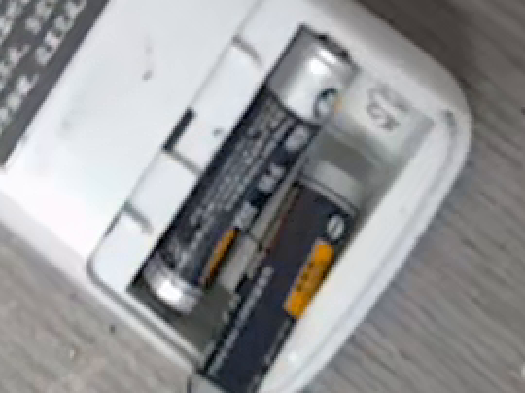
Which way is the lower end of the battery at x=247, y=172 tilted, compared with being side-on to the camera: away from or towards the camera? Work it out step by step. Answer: Ends: lower x=158, y=304; upper x=335, y=43
Axis, upper to lower (right, down, forward): (-0.58, 0.78, 0.22)
Result: away
